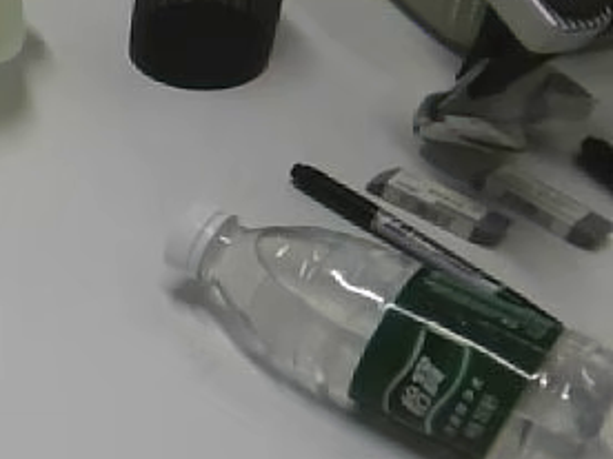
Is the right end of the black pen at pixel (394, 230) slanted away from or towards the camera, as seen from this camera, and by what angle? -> 21° towards the camera
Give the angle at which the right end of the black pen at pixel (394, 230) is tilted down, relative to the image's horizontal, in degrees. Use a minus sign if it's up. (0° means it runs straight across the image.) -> 30
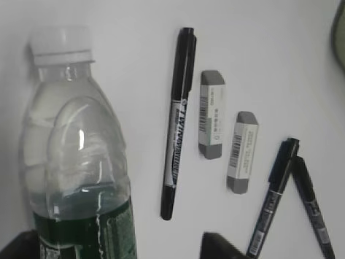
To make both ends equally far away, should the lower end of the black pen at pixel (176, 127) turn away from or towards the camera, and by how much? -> turn it 7° towards the camera
